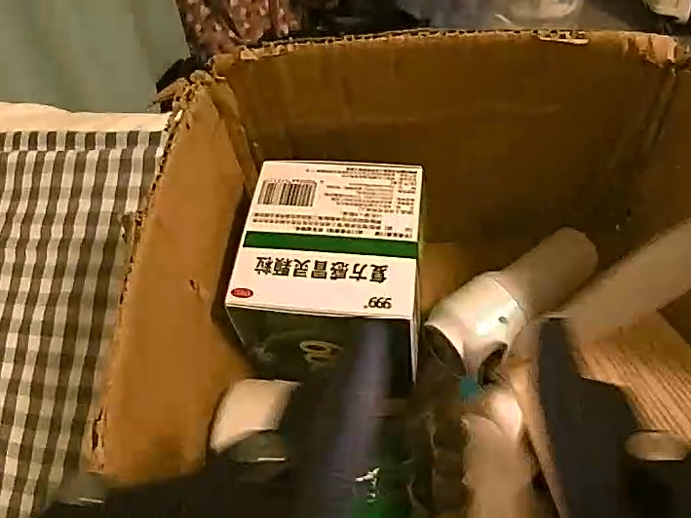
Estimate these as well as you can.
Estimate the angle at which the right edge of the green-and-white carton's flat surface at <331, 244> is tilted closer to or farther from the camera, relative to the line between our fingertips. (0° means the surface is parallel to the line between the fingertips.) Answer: 2° farther from the camera
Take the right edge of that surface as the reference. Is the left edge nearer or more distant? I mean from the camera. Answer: more distant
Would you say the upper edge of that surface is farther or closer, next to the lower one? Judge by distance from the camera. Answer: farther
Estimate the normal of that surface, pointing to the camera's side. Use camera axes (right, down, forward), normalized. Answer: [-0.10, -0.51, -0.85]
